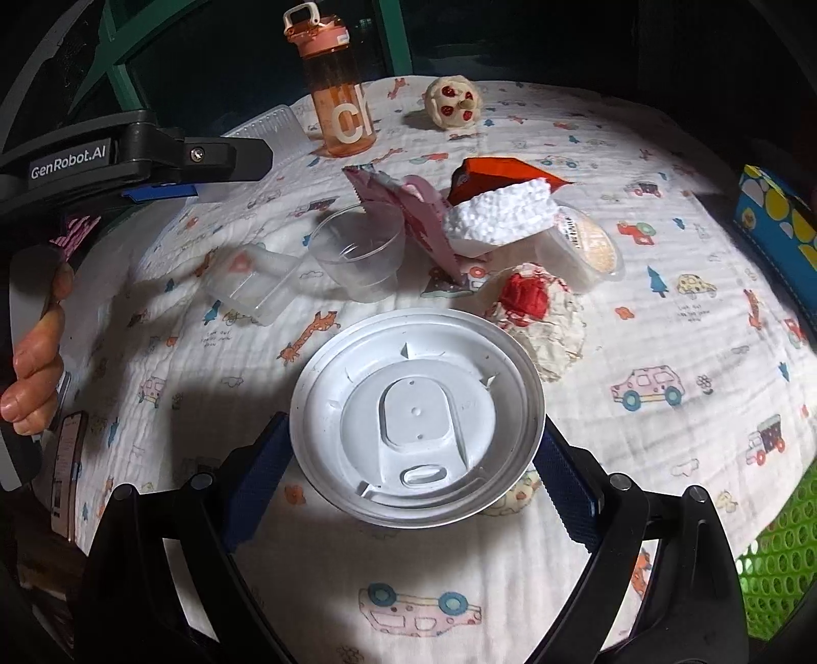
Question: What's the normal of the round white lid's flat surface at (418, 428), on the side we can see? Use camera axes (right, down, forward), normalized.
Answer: (-0.08, -0.61, -0.79)

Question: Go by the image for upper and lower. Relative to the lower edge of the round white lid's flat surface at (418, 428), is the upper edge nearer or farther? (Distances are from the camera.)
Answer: Farther.

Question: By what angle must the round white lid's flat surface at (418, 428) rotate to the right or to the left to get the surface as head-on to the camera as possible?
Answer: Turn it right by 3°.

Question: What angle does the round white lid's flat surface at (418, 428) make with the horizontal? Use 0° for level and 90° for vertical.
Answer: 6°.

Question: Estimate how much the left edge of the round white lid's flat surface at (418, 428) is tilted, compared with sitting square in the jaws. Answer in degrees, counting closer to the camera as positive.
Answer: -4

